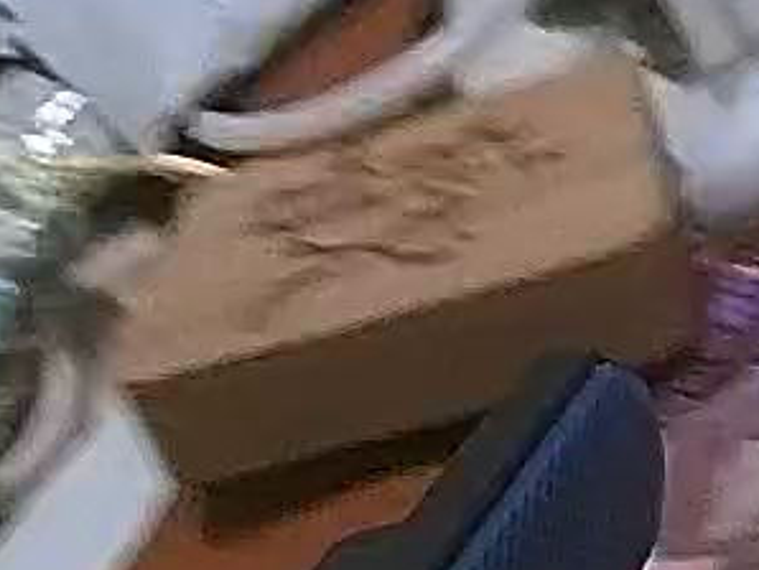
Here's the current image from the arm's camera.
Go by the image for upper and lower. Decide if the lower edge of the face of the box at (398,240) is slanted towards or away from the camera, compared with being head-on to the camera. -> Towards
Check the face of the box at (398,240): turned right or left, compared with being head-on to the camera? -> Left
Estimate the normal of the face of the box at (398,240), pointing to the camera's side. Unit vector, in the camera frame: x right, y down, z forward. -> x=-0.35, y=-0.84, z=-0.42
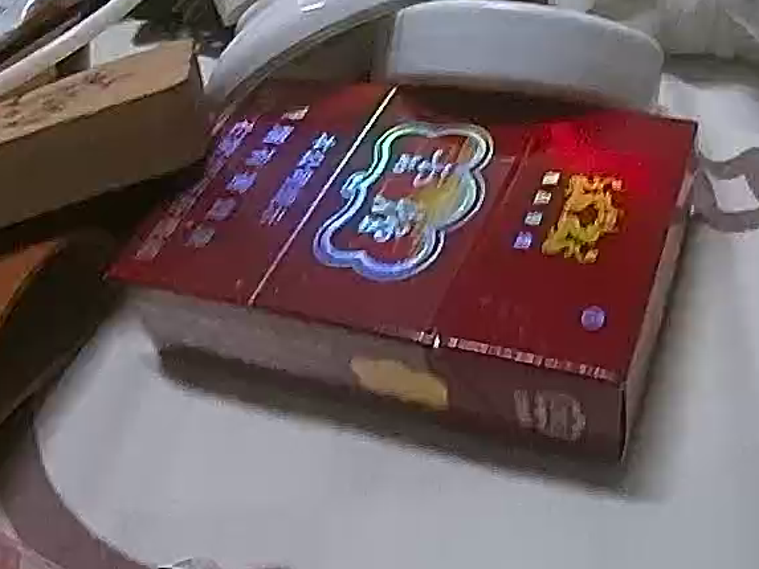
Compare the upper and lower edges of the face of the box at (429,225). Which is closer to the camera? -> Lower
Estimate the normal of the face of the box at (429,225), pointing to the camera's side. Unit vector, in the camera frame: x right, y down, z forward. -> x=-0.22, y=-0.65, z=-0.72
